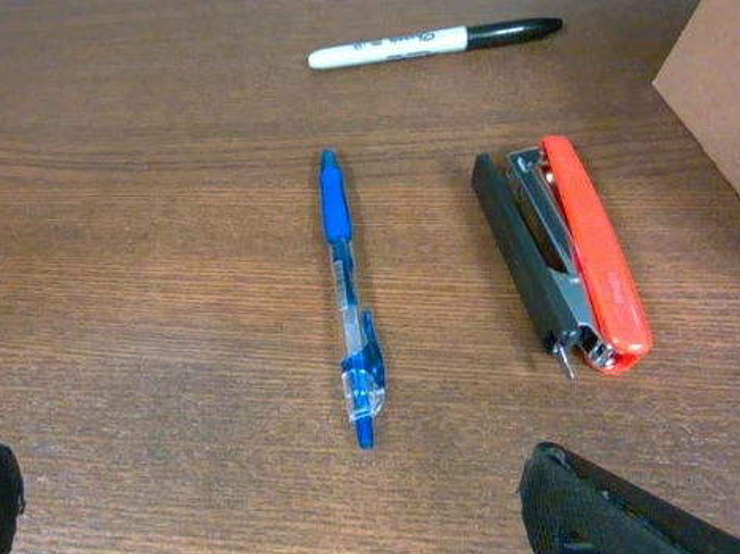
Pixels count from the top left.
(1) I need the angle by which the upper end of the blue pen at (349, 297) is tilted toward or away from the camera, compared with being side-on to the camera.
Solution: away by 29°
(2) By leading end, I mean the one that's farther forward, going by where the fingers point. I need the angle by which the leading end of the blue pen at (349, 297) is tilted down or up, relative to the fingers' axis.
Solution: up by 35°
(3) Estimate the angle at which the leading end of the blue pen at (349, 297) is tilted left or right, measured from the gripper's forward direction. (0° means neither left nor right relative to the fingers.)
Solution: left by 6°
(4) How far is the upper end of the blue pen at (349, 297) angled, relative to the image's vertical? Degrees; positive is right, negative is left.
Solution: -10
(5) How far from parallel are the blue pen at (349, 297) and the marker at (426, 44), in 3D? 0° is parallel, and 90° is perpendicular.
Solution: 86°
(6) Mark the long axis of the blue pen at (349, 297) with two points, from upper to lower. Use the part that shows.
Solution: (324, 150) and (375, 447)
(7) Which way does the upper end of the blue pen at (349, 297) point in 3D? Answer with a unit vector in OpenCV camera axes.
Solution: [-0.17, -0.86, 0.48]
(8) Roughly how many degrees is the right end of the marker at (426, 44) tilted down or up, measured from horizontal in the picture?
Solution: up by 8°
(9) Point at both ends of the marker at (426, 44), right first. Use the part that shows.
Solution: (561, 26) and (308, 61)
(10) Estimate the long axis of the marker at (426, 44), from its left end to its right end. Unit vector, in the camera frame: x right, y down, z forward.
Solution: [1.00, -0.09, 0.04]
